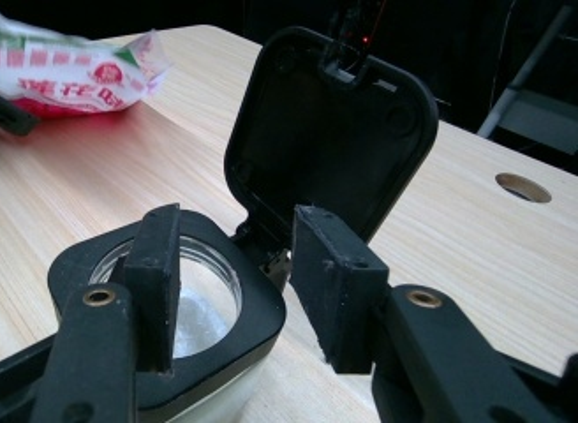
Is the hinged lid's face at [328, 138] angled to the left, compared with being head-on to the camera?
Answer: Yes.
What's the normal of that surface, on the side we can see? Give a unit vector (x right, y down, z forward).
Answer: (-0.66, 0.14, -0.74)
